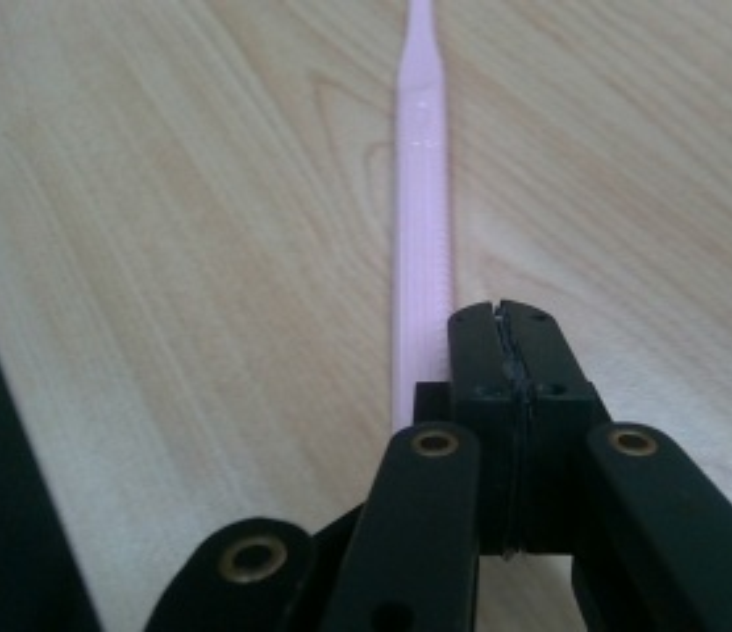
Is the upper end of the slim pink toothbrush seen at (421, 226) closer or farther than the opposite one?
farther
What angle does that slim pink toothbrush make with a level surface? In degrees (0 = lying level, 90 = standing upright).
1 degree
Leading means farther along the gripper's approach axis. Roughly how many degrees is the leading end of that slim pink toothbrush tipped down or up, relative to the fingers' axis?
up by 49 degrees
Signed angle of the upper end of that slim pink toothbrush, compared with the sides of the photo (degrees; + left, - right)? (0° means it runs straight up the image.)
0
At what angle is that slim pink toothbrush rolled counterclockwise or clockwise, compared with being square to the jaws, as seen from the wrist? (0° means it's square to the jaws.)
counterclockwise by 1 degree
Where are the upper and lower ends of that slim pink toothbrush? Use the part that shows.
(422, 0) and (421, 430)
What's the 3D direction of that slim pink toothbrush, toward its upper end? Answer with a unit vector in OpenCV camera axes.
(0.04, -0.92, 0.39)
